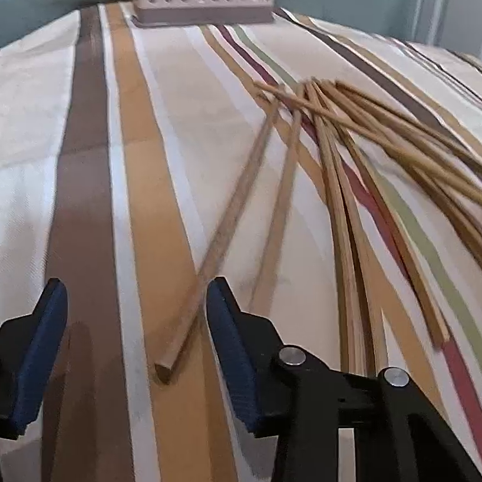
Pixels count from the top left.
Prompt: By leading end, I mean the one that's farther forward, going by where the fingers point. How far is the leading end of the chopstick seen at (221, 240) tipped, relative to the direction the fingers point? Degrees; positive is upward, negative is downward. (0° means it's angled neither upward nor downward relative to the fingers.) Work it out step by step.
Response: Ends: upper (276, 97); lower (155, 378)
Axis, lower to upper (right, down, forward): x=0.27, y=-0.71, z=0.66
Fingers: x=-0.27, y=-0.38, z=0.89
Result: 30

